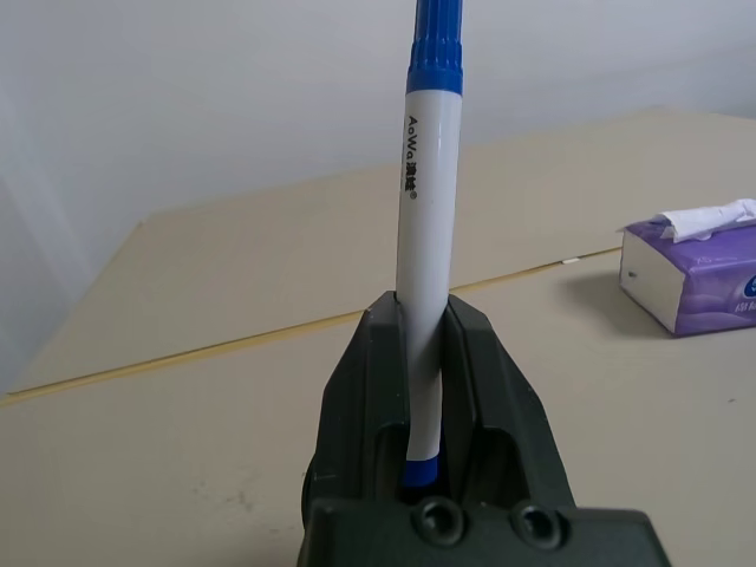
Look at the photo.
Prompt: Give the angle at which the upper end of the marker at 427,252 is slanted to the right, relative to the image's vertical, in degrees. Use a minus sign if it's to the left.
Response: 2

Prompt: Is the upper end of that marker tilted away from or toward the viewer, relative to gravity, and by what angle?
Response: Away from the viewer by 21°.

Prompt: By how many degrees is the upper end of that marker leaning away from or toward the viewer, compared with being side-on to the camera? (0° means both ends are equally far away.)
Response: Toward the viewer by 5°.

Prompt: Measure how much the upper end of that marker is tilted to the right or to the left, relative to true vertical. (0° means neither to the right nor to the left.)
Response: To the right by 9°.

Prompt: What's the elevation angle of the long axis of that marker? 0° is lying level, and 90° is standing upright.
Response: 67°.

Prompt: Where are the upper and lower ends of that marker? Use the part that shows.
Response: 434,0 and 420,488

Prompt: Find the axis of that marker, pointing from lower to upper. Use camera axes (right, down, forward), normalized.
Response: (0.01, -0.99, -0.14)

